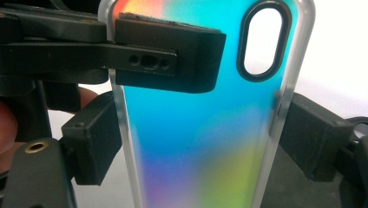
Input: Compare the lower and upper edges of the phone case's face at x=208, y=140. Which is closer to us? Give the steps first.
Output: Normal (right, down, forward): x=0.00, y=0.42, z=-0.91
Result: The upper edge.
